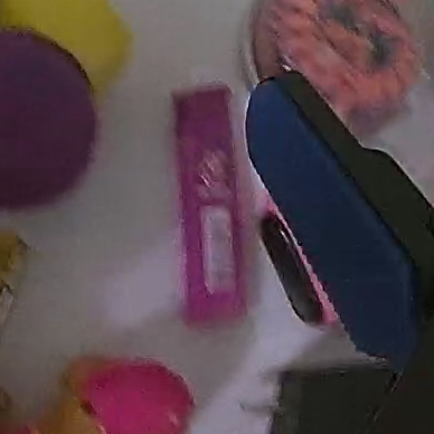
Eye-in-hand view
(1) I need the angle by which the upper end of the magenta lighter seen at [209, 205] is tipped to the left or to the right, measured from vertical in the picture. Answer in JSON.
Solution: {"direction": "left", "degrees": 4}
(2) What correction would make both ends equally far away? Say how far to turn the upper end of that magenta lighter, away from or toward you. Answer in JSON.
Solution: {"turn": "toward", "degrees": 4}
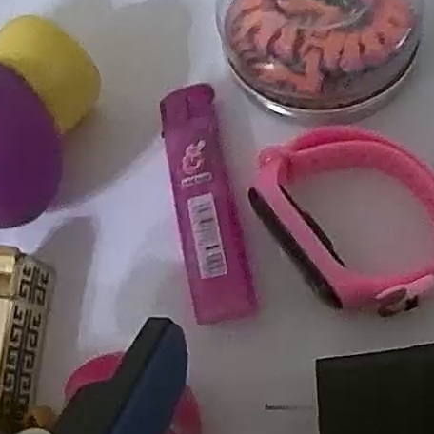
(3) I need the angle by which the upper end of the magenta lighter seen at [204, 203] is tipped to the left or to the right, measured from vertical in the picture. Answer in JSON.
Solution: {"direction": "left", "degrees": 11}
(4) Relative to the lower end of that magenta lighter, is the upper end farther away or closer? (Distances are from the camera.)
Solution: Farther away
